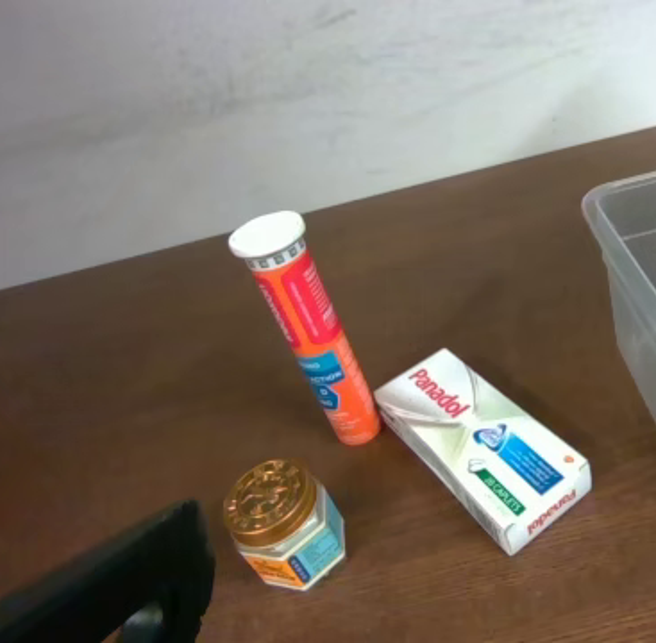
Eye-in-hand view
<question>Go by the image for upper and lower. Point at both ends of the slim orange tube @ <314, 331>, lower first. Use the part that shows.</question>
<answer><368, 440> and <258, 217></answer>
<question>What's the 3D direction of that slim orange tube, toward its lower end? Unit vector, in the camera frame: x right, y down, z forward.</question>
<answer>x=0.34, y=0.75, z=0.57</answer>
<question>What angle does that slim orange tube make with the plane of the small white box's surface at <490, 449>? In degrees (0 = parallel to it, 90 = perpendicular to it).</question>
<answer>89°</answer>
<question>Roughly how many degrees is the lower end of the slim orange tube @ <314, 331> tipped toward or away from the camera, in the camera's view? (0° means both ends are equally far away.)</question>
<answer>away by 37°</answer>
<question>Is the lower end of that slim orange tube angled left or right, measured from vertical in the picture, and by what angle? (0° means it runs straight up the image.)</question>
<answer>right by 26°</answer>
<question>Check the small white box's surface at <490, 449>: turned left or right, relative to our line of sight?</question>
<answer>left</answer>
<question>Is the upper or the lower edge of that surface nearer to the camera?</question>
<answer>lower</answer>
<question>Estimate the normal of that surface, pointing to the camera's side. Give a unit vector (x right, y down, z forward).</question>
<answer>x=-0.33, y=-0.76, z=-0.56</answer>
